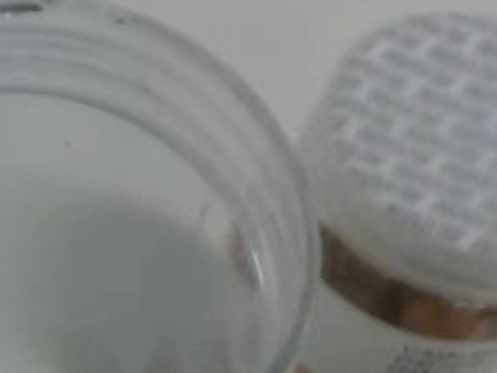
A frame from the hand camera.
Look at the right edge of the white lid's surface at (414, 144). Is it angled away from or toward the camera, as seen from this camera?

away

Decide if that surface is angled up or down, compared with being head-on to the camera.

up

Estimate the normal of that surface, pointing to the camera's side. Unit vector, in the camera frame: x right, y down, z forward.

(0.32, -0.58, -0.75)

